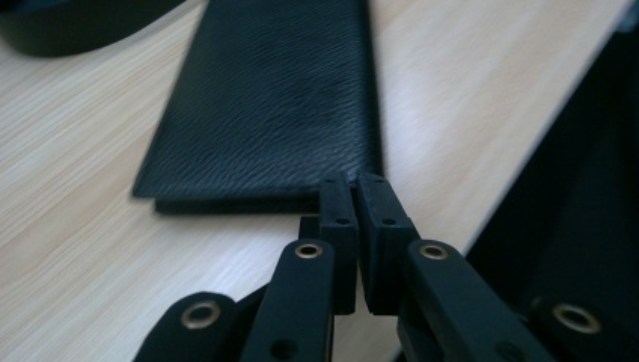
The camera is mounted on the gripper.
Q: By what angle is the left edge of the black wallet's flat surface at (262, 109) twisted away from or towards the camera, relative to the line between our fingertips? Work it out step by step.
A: Normal (right, down, forward): x=-0.14, y=-0.50, z=-0.86
Line between the fingertips: x=1.00, y=0.00, z=0.00
Result: away by 8°
